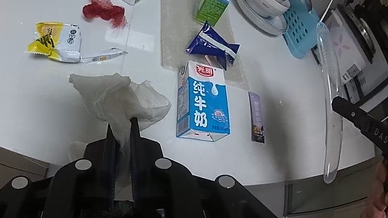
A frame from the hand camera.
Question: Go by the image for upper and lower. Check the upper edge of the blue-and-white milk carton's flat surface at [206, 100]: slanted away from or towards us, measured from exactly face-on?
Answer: away

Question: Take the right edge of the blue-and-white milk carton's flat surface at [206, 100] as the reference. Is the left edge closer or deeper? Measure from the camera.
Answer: closer

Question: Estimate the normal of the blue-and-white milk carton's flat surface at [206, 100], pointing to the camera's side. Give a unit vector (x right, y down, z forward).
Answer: [0.46, -0.40, -0.79]

